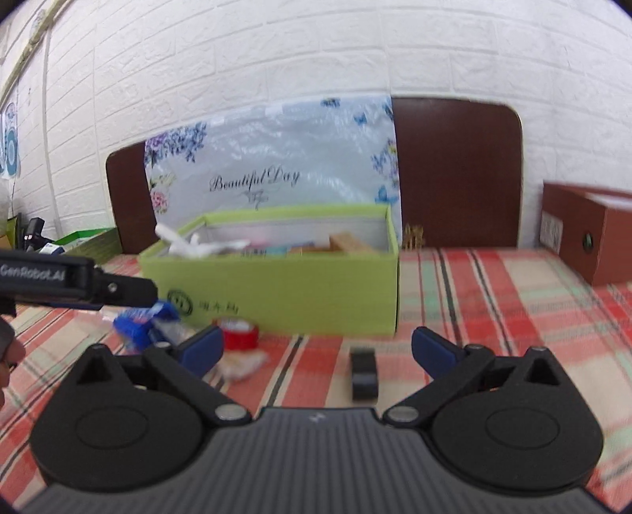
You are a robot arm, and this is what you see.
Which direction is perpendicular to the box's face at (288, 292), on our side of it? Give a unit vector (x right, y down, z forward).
x=-0.18, y=0.44, z=-0.88
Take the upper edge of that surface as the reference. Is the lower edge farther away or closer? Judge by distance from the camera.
farther away
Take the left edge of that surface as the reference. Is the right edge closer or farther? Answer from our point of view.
closer
